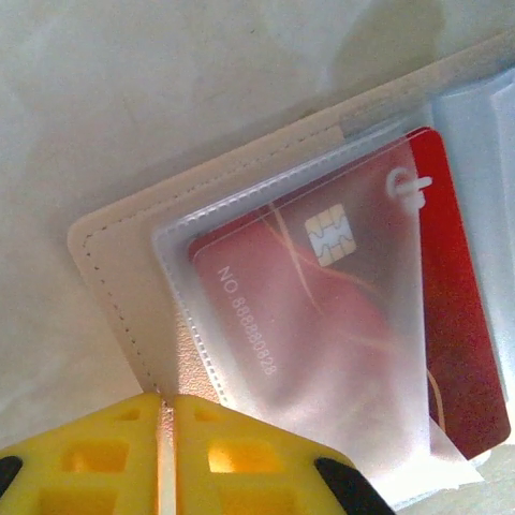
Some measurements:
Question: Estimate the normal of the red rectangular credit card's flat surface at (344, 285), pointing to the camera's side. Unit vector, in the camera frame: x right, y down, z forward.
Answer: [0.32, 0.27, -0.91]

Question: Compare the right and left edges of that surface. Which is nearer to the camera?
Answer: Left.

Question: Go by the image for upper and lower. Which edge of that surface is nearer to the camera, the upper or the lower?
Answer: Upper.

